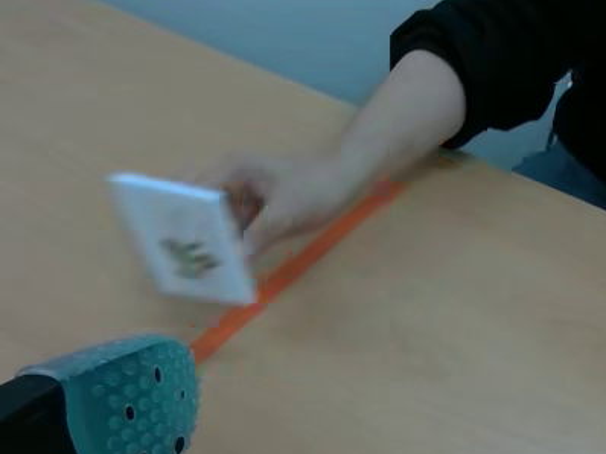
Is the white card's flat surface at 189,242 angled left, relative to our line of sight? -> Yes.
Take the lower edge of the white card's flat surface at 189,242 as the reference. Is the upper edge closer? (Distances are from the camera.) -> Yes.
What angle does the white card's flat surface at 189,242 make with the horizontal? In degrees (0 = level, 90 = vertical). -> 88°.
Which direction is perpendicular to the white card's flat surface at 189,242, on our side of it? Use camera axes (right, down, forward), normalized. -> (-0.35, 0.59, -0.73)
